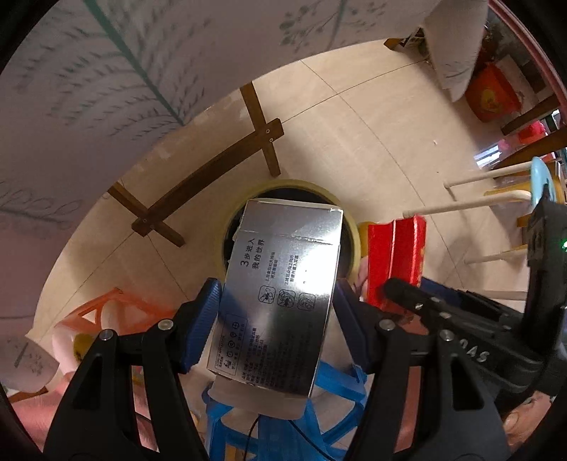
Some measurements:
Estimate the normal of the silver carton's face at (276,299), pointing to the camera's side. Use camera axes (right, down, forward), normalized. (-0.13, -0.35, -0.93)
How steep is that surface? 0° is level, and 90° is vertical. 20 deg
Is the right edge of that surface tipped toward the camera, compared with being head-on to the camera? Yes
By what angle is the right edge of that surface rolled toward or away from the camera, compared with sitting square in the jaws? 9 deg toward the camera
